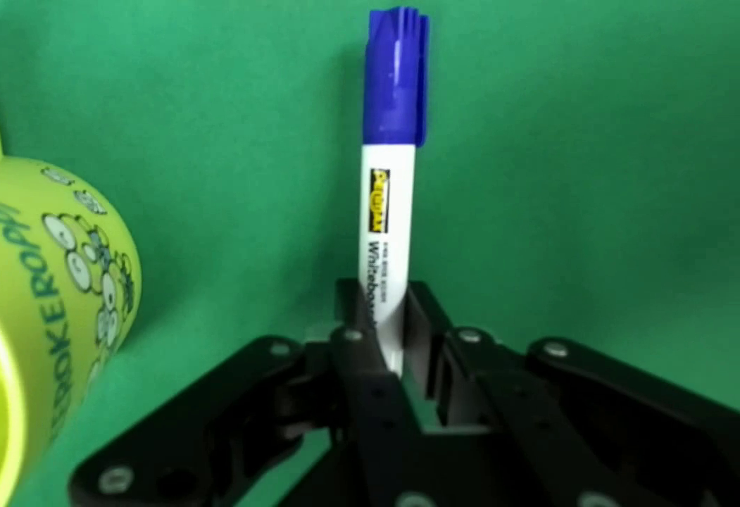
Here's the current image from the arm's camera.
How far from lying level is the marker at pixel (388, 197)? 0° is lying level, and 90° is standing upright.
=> 2 degrees
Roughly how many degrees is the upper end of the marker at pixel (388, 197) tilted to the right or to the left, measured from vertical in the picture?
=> Right by 3 degrees
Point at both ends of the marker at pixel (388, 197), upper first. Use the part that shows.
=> (398, 7) and (379, 373)
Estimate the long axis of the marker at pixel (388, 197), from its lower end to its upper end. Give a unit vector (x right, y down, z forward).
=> [0.04, -0.98, -0.19]
